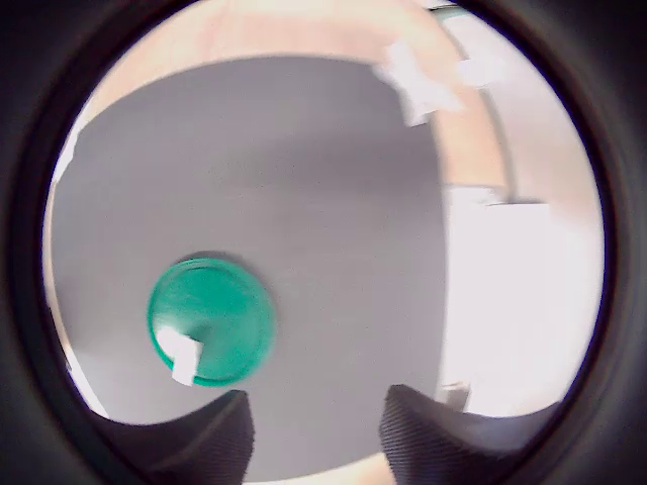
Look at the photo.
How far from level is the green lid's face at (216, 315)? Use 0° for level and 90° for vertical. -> 2°
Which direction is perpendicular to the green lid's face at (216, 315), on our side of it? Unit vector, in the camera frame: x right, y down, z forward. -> x=0.37, y=0.02, z=-0.93
